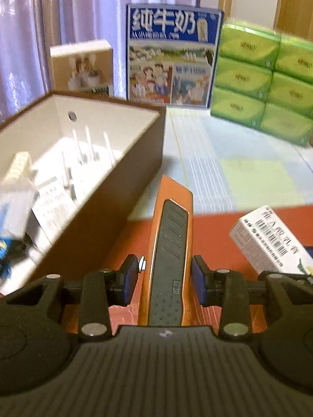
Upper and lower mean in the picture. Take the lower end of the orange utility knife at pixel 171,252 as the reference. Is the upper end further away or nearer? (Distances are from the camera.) Further away.
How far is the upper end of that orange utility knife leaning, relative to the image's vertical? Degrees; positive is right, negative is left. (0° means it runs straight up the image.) 4
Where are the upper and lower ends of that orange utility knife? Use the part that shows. 175,176 and 165,327
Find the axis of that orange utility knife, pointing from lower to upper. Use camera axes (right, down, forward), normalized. [0.09, -0.79, 0.60]
